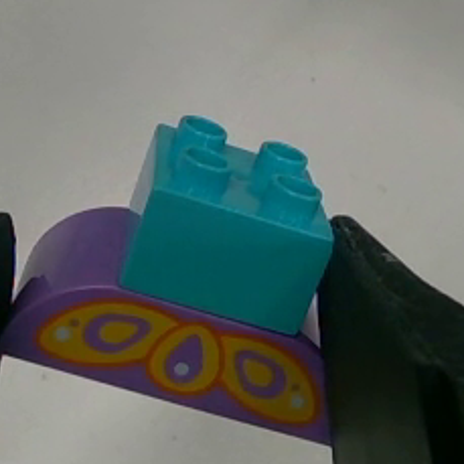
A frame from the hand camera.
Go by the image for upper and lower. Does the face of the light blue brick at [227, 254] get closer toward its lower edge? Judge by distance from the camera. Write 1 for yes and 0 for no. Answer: 0
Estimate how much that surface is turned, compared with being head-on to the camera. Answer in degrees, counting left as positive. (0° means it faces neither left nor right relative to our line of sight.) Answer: -2
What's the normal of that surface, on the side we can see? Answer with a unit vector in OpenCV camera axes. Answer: (0.04, 0.44, -0.90)
